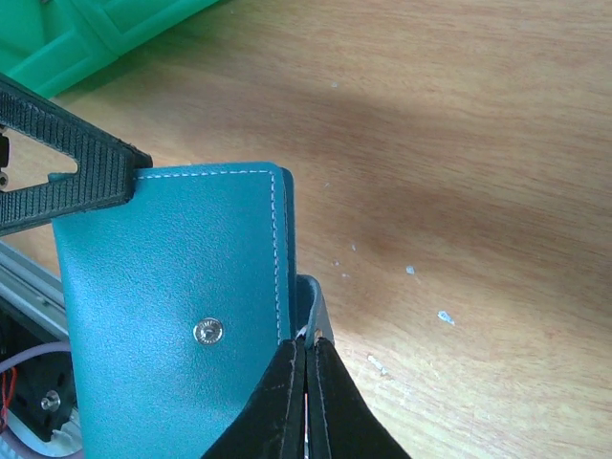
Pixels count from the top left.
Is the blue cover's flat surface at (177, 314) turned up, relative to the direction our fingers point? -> yes
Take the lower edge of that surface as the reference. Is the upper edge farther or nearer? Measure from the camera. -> nearer
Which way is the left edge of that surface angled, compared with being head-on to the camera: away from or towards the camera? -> away
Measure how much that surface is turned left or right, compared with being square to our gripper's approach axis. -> left by 6°
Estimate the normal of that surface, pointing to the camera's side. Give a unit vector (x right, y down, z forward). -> (-0.09, 0.10, -0.99)
